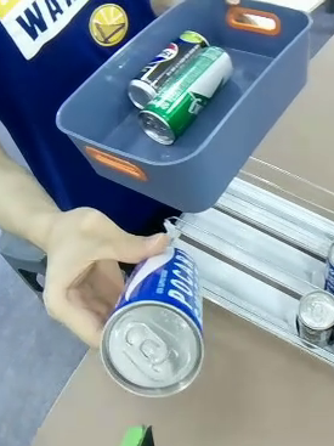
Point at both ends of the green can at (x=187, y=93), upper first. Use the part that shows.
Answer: (x=227, y=53) and (x=149, y=136)
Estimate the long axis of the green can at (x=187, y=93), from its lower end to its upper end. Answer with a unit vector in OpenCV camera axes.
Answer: [0.56, -0.77, 0.30]
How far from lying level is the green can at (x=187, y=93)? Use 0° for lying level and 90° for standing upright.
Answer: 1 degree
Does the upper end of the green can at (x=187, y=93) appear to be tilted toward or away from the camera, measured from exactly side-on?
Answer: away
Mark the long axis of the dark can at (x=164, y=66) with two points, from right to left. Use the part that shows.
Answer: (x=199, y=33) and (x=130, y=101)
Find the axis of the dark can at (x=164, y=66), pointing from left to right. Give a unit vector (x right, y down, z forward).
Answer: [0.54, -0.77, 0.34]
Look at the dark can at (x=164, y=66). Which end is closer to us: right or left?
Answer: left
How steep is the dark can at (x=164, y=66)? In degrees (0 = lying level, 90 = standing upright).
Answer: 3 degrees
